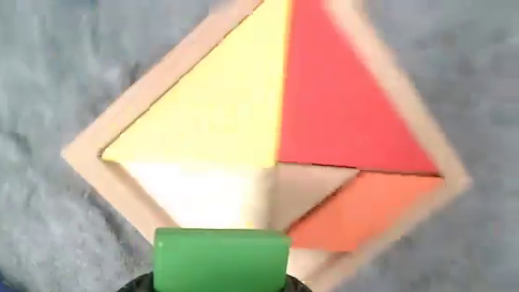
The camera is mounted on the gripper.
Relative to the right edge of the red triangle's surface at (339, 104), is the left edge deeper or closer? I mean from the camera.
closer

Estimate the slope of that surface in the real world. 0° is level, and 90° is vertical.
0°

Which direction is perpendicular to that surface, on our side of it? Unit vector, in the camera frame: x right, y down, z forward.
x=0.17, y=0.15, z=-0.97

